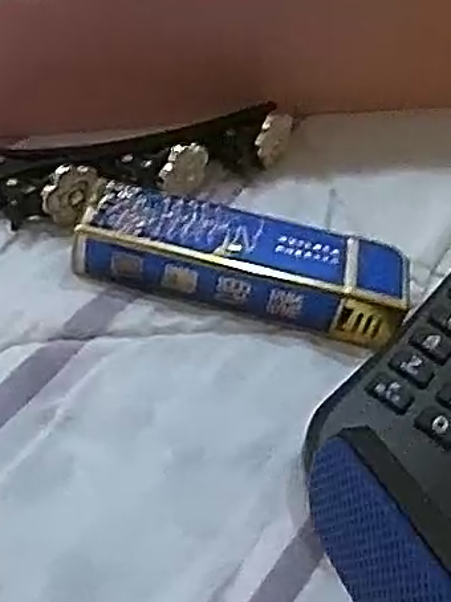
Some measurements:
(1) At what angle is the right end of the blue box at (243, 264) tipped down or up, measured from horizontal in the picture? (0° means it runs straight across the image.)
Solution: down by 15°
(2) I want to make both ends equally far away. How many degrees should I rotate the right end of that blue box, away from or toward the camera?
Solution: 0°
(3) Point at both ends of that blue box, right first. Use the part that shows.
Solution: (407, 308) and (78, 219)
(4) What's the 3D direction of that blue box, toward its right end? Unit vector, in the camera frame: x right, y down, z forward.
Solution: [0.96, 0.27, -0.02]
